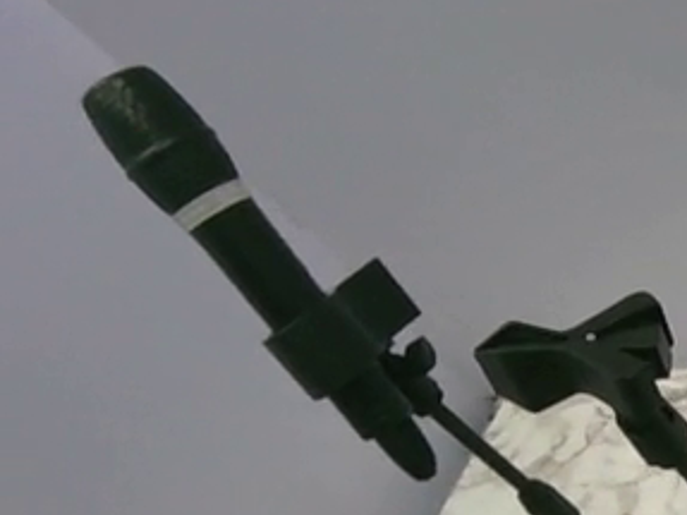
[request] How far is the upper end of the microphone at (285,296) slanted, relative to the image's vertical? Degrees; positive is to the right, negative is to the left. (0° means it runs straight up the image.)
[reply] -39
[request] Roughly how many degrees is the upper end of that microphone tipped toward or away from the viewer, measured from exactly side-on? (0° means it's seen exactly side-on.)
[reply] 2° away
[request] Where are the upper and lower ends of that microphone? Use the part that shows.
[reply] (107,76) and (431,476)
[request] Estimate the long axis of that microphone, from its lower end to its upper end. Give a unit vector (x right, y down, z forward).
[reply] [-0.58, -0.82, 0.03]
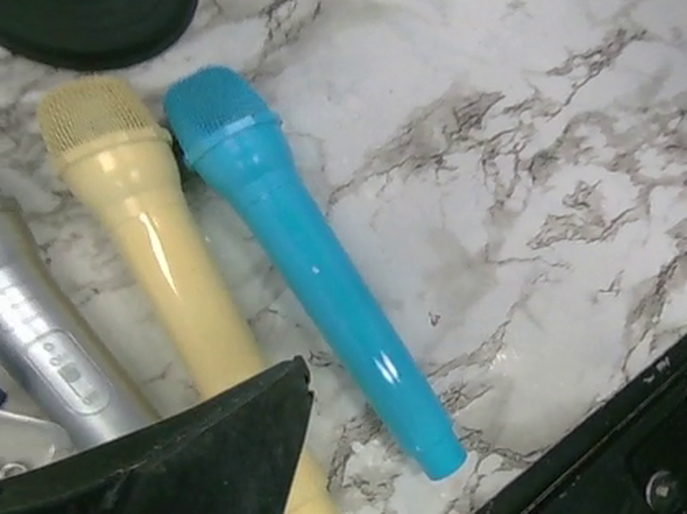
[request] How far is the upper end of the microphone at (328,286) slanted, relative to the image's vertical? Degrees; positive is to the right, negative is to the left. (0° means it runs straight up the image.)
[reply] -34
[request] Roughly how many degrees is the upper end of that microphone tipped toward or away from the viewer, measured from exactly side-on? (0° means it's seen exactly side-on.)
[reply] 4° toward
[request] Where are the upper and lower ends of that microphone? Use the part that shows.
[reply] (188,76) and (453,472)
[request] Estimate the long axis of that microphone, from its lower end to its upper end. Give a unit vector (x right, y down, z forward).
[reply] [-0.53, -0.85, -0.03]
